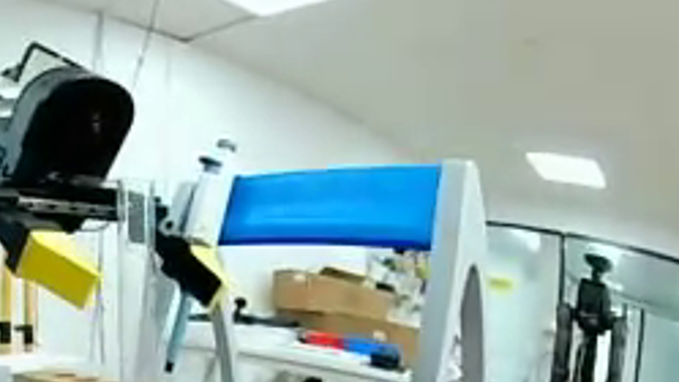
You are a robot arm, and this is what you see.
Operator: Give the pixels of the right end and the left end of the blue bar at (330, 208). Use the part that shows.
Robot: (447, 212) and (213, 214)
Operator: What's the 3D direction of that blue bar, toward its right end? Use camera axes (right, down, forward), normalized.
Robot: x=0.84, y=-0.07, z=-0.54
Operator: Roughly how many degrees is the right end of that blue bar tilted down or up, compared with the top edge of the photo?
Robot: 1° up
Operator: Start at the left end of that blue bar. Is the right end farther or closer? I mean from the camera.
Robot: closer
